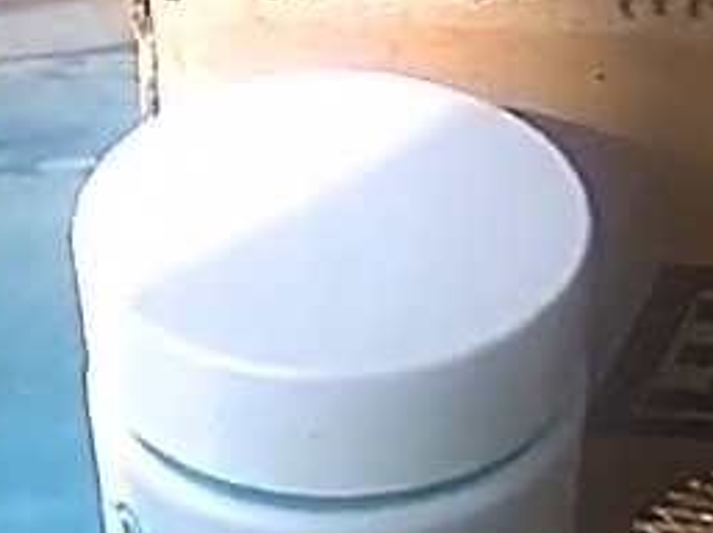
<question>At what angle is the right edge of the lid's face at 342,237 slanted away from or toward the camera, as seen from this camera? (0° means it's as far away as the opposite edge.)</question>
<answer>Toward the camera by 1 deg</answer>
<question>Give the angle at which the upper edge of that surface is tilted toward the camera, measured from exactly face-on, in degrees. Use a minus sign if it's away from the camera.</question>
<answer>-50</answer>
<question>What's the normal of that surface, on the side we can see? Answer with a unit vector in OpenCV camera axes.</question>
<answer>x=0.00, y=-0.76, z=-0.65</answer>
